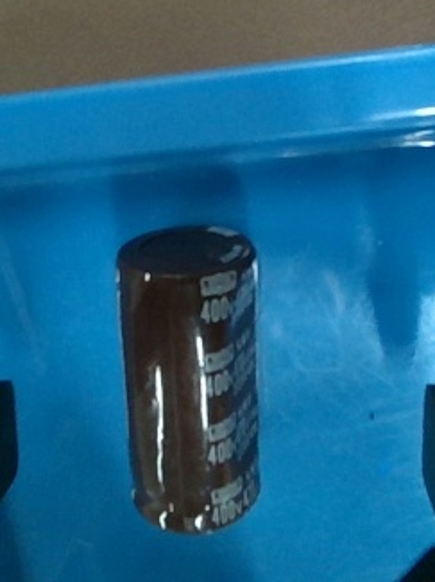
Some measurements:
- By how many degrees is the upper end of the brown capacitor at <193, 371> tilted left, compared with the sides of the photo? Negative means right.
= 3
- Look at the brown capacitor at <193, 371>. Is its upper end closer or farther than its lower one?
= Closer.
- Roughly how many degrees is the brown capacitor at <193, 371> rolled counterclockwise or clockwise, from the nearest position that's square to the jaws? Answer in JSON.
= {"direction": "none", "degrees": 0}
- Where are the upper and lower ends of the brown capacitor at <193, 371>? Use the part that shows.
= <185, 227> and <201, 532>
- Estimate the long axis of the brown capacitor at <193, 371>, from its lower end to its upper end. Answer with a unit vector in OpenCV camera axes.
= (-0.04, -0.93, -0.37)
